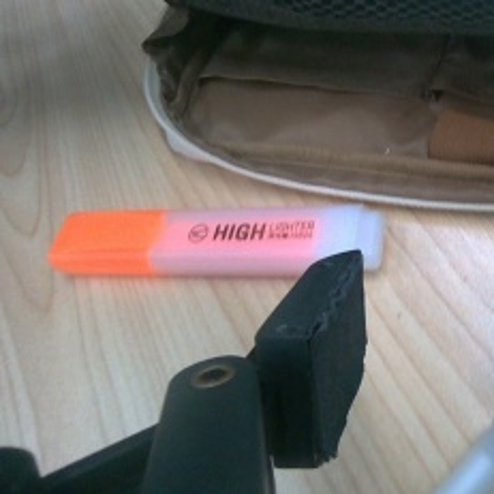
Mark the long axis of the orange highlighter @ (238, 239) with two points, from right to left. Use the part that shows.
(384, 229) and (49, 254)

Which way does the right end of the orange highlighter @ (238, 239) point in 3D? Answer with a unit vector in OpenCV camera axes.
(0.87, -0.07, -0.49)

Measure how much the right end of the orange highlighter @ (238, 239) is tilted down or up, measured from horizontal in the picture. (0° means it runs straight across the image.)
Up by 4 deg.

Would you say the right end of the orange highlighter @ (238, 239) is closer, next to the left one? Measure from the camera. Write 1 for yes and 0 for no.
1

